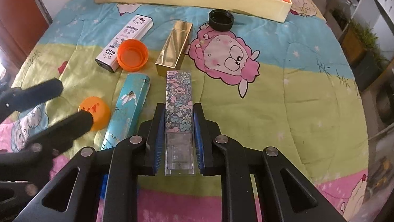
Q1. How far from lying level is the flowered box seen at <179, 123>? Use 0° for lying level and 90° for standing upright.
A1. 7 degrees.

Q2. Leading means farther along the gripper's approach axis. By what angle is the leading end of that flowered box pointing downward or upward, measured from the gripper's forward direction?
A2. 46 degrees upward.

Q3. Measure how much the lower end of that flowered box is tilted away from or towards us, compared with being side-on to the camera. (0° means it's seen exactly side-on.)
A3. 10 degrees towards us.

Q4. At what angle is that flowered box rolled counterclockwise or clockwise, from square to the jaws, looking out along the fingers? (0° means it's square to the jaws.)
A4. 2 degrees counterclockwise.

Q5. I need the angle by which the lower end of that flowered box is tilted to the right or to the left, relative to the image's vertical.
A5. 1 degree to the right.

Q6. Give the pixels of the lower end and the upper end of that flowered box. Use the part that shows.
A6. <180, 175> and <178, 70>

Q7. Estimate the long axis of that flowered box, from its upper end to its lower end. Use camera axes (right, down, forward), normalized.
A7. (0.06, 0.97, -0.23)

